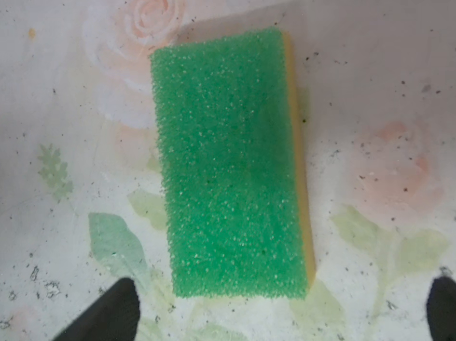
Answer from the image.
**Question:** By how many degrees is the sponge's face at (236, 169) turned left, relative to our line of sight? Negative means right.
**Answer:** 23

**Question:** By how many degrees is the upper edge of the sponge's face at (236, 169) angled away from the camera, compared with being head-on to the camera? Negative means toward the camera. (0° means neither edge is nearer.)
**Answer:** -10

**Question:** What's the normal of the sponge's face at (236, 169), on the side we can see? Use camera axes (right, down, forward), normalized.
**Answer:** [-0.40, 0.16, -0.90]

